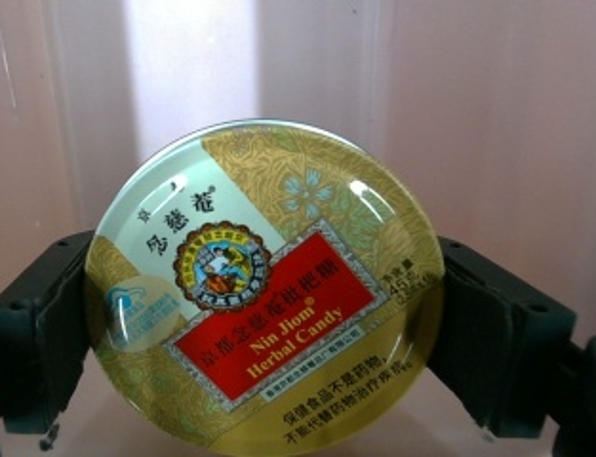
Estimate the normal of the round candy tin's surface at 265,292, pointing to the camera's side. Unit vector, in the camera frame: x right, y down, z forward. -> (0.18, 0.25, -0.95)
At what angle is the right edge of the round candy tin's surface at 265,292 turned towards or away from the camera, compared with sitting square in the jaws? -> 1 degree towards the camera
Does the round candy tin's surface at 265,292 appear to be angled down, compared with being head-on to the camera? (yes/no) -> Yes
